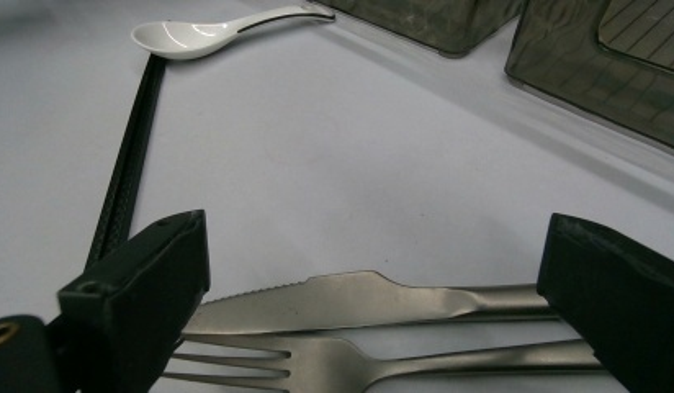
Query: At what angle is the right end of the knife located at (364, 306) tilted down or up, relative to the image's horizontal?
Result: Up by 2 degrees.
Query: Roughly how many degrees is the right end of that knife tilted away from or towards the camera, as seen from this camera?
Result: Towards by 4 degrees.
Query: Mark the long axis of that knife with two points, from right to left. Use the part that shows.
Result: (553, 298) and (185, 313)
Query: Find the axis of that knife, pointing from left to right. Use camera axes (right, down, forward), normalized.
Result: x=0.99, y=-0.08, z=-0.11
